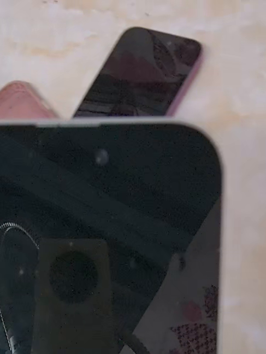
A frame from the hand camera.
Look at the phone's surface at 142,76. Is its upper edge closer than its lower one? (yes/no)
no
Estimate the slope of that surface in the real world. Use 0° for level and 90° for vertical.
1°
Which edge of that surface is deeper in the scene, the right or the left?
left
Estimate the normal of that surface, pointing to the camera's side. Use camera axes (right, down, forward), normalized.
x=-0.15, y=-0.53, z=-0.83
